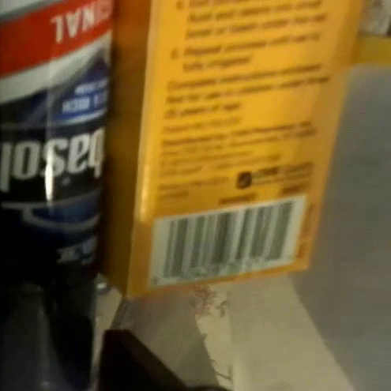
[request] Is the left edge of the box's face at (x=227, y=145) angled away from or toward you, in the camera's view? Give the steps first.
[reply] Normal (right, down, forward): x=0.53, y=0.27, z=-0.80
Result: toward
